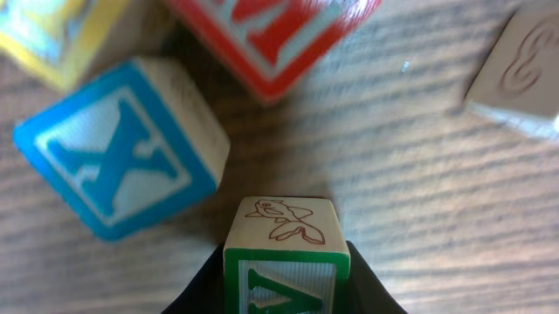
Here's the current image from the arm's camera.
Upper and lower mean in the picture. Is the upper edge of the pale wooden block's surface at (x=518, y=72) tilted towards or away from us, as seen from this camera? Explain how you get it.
Normal (right, down, forward): [-0.93, -0.32, -0.17]
Result: away

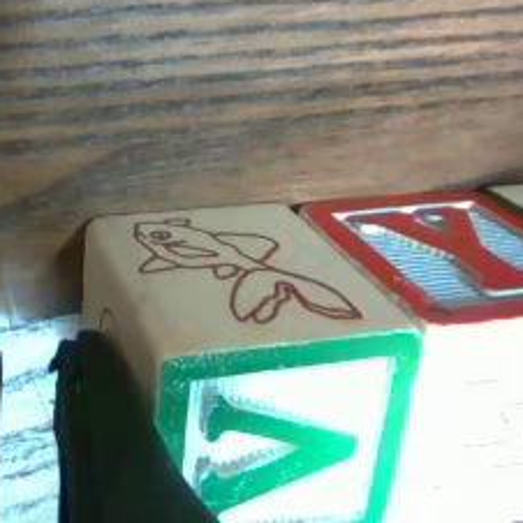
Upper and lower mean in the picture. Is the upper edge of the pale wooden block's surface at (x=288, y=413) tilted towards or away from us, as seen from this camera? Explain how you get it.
Normal (right, down, forward): [0.40, 0.47, -0.79]
Result: towards

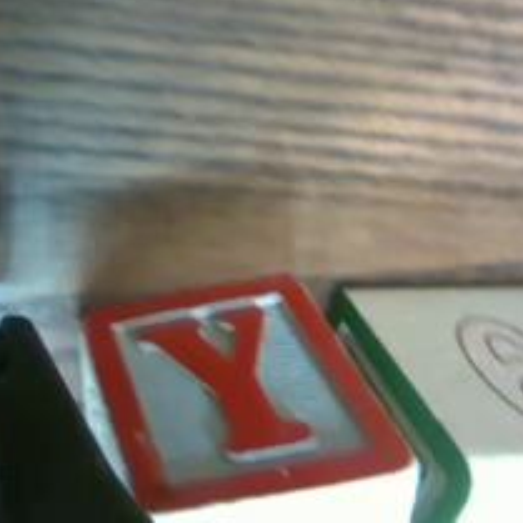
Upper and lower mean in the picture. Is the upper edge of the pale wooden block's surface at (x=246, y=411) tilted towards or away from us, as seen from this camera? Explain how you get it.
Normal (right, down, forward): [0.07, -0.73, -0.68]
Result: away

